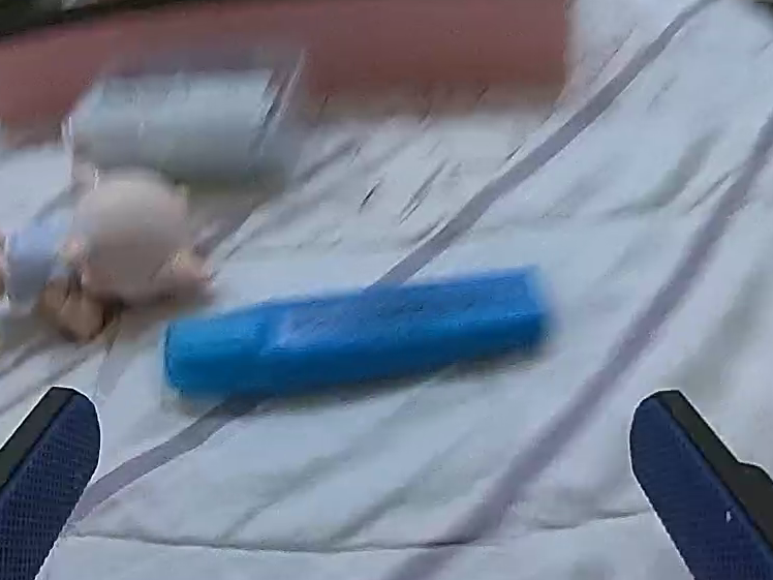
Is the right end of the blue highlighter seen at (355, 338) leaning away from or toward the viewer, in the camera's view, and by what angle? 0°
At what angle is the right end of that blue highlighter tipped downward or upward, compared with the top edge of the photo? 9° upward
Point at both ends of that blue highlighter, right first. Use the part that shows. (546, 303) and (164, 365)
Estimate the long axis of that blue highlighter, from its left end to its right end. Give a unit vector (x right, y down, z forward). x=0.98, y=-0.16, z=0.06
